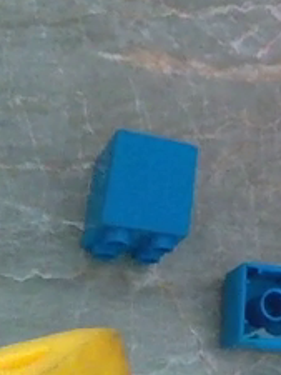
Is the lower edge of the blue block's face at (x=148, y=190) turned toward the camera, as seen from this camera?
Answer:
Yep.
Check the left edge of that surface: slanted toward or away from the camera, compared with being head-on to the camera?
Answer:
Toward the camera.
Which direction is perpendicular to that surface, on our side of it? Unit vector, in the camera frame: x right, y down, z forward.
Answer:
[0.28, -0.33, -0.90]
